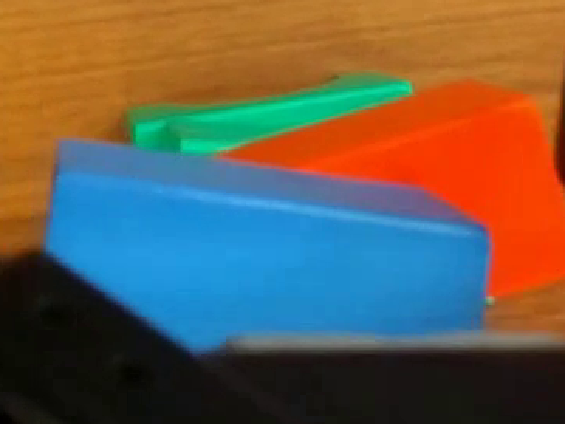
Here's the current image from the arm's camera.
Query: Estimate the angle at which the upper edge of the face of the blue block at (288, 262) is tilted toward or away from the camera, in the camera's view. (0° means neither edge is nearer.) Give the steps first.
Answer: Normal (right, down, forward): (0.15, 0.30, -0.94)
Result: 20° toward.
